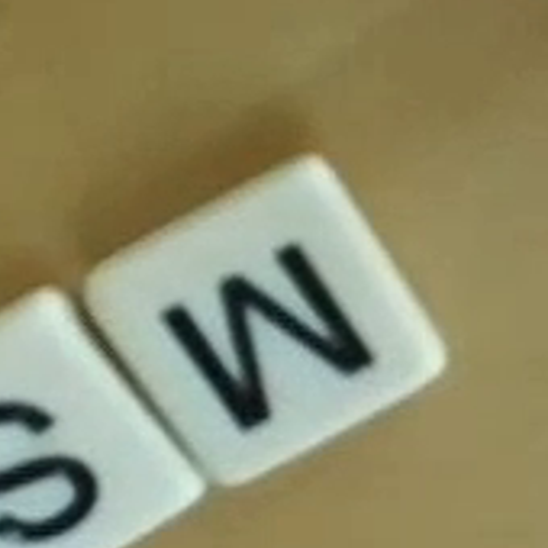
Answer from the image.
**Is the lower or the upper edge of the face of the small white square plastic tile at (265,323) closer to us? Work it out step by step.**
Normal (right, down, forward): (0.02, 0.42, -0.91)
Result: the upper edge

